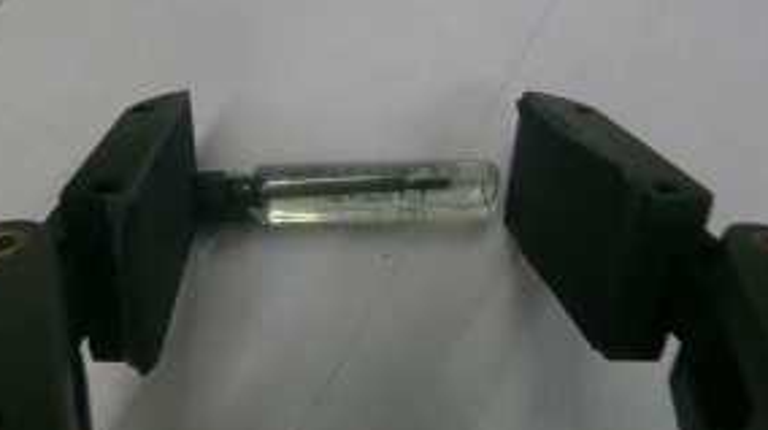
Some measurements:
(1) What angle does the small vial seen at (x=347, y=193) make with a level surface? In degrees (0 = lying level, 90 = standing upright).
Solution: 3 degrees
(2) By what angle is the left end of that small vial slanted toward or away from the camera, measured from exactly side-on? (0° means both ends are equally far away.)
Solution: 2 degrees toward the camera
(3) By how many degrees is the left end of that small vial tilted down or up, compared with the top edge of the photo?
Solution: 1 degree down
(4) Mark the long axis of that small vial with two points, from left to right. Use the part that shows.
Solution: (x=198, y=196) and (x=499, y=190)
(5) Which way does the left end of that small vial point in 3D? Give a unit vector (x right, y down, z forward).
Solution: [-1.00, 0.02, -0.10]
